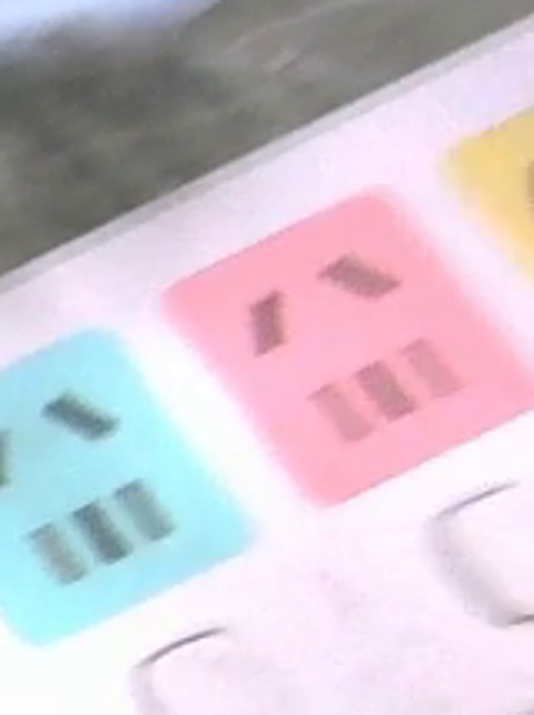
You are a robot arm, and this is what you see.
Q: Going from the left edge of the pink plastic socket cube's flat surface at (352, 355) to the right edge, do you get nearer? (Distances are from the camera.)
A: Nope
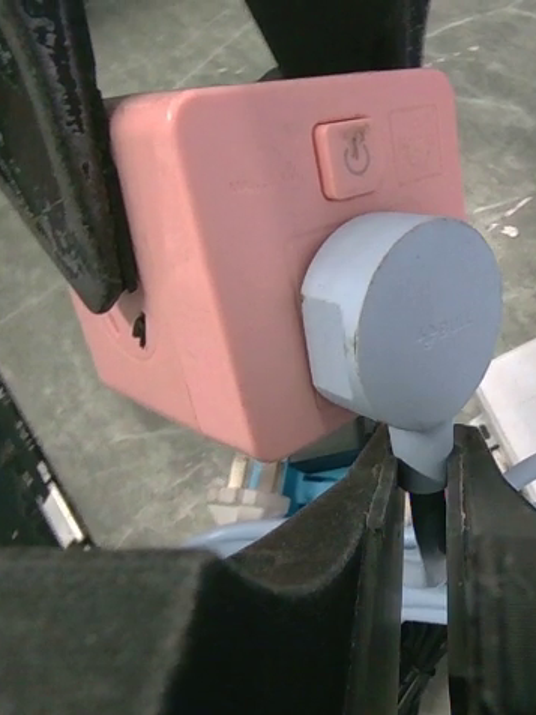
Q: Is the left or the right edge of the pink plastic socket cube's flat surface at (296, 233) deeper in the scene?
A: Right
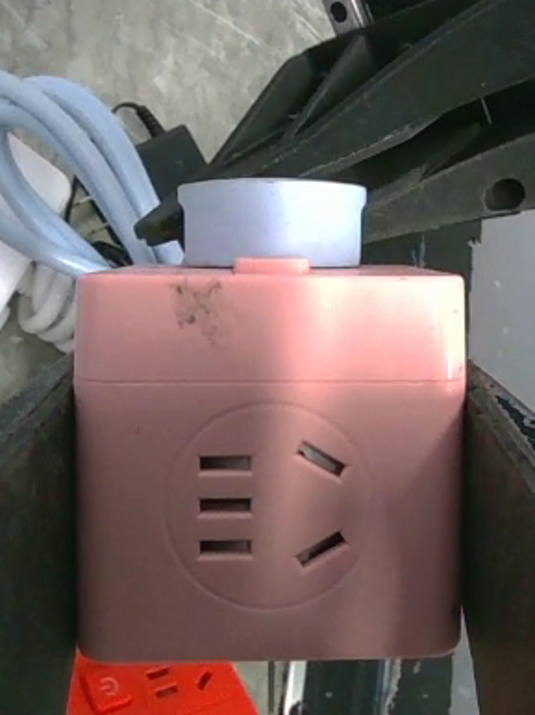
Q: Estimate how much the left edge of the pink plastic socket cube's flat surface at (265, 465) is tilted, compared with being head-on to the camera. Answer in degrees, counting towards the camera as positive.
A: 0
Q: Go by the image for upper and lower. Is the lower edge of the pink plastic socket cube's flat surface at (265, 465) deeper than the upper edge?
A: Yep
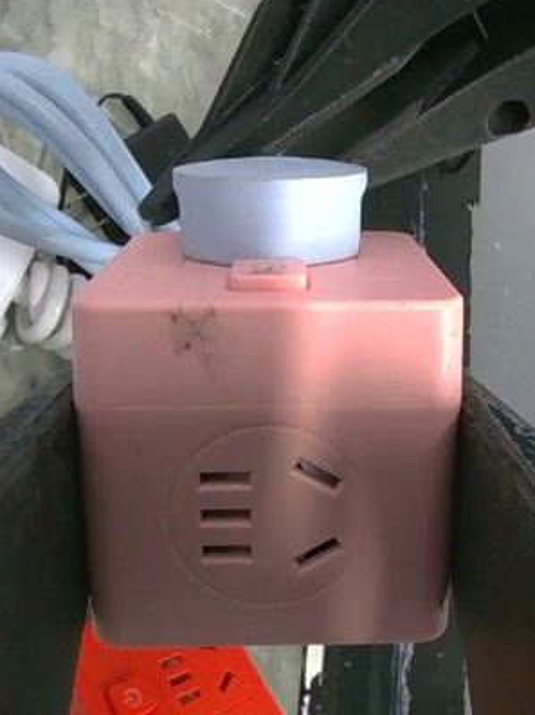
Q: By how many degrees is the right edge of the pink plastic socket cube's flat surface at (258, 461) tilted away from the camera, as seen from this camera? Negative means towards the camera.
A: -1
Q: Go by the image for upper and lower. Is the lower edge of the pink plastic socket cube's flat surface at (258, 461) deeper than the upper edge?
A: Yep
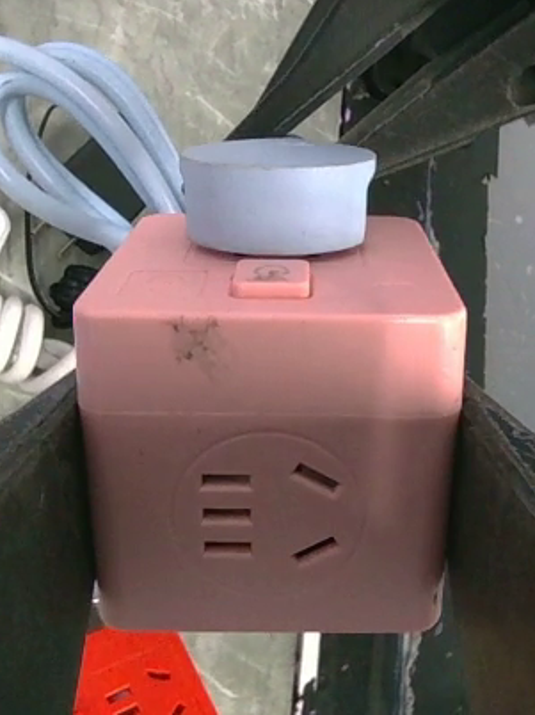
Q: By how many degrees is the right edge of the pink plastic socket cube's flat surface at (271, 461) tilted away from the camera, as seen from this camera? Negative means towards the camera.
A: -2
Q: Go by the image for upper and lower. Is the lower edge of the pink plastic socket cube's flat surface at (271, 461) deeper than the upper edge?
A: Yep
